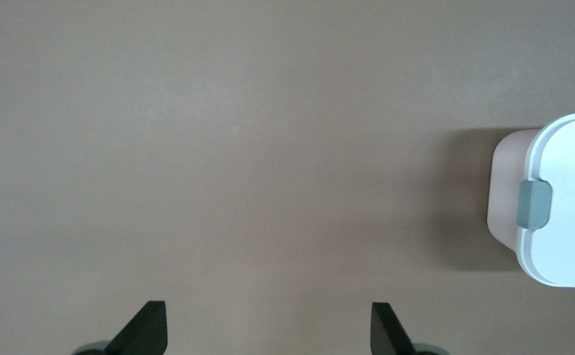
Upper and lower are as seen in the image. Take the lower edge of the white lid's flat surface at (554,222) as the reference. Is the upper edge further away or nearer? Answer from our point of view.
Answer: nearer
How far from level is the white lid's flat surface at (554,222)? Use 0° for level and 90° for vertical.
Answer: 1 deg
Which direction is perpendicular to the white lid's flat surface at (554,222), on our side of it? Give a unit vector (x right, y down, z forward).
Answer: x=-0.01, y=0.13, z=-0.99
